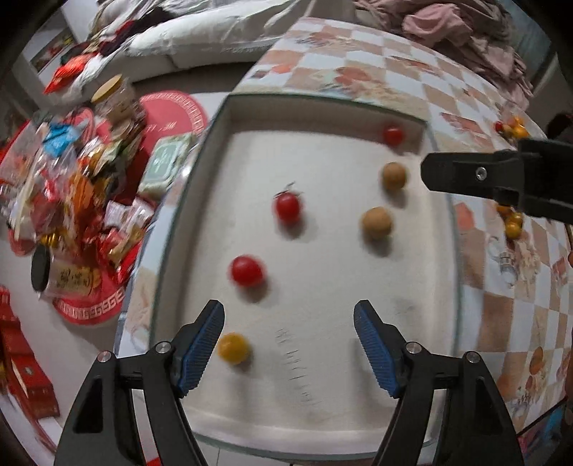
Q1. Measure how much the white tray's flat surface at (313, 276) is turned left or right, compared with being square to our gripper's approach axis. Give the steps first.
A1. Normal (right, down, forward): (-0.03, -0.34, -0.94)
Fingers: (0.00, -0.21, 0.98)
Result: left by 3 deg

